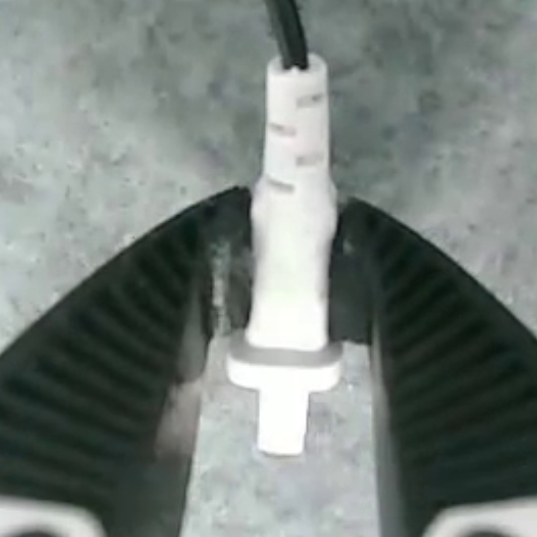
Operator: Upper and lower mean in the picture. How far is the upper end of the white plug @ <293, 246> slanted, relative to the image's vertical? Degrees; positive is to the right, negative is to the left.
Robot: 2
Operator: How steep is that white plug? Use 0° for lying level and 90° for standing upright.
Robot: 19°
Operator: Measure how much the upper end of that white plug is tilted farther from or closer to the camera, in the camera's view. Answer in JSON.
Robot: {"direction": "closer", "degrees": 15}
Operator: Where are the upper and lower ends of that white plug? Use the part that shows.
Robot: <300, 55> and <284, 454>
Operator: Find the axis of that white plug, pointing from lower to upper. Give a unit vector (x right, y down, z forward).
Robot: x=0.03, y=-0.96, z=-0.27
